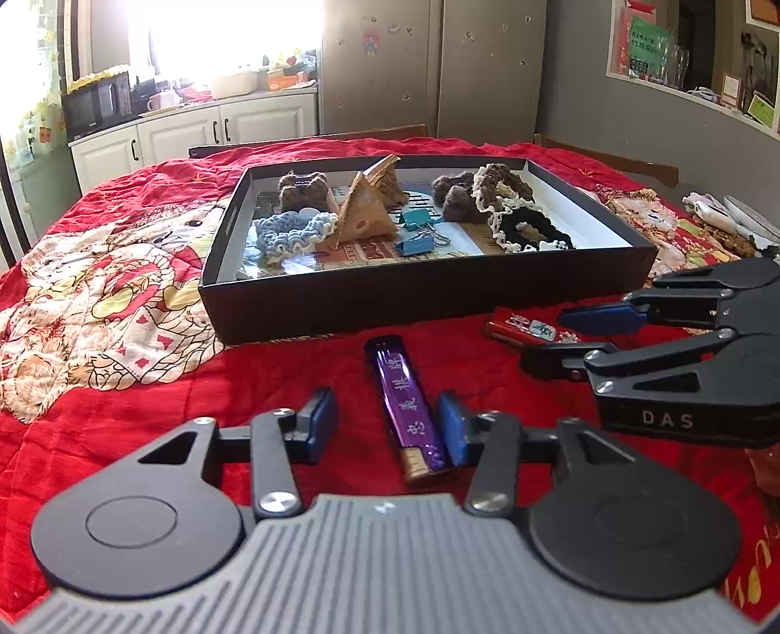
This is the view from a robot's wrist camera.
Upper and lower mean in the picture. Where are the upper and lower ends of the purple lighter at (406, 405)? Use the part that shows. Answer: (382, 334) and (431, 476)
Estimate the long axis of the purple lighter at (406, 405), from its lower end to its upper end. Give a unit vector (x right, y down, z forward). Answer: [-0.22, -0.59, 0.78]
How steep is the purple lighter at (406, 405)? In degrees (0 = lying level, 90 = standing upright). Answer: 5 degrees
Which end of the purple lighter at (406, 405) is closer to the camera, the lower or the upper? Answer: lower
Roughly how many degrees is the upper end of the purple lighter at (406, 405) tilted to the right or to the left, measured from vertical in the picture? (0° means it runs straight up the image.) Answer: left by 19 degrees
